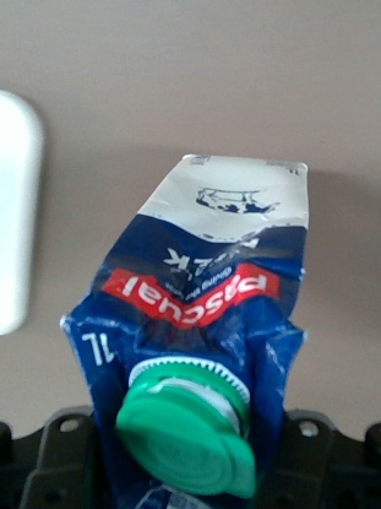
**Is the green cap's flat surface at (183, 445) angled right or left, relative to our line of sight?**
Left

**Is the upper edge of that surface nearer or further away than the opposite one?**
Nearer

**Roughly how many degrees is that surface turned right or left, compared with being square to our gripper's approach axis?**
Left by 14 degrees

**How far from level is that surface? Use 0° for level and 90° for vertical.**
8 degrees

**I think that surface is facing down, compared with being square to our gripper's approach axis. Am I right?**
Yes

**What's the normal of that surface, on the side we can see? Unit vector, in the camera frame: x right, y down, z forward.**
x=-0.30, y=0.40, z=-0.86

